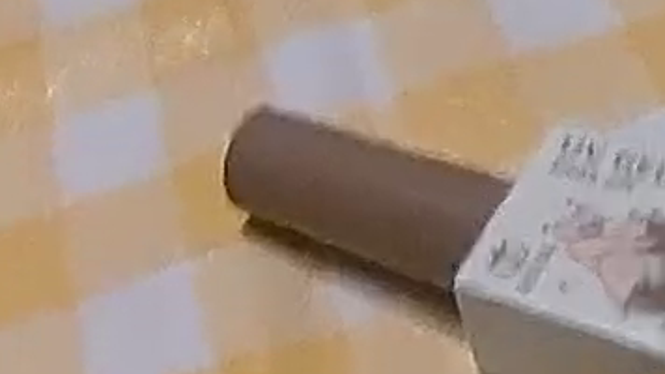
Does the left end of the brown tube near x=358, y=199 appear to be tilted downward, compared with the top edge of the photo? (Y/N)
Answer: N
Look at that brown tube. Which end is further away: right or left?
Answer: The left end
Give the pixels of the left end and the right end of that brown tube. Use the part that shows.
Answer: x=227, y=149 and x=489, y=247
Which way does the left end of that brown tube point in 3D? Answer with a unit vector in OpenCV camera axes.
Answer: [-0.78, -0.28, 0.56]
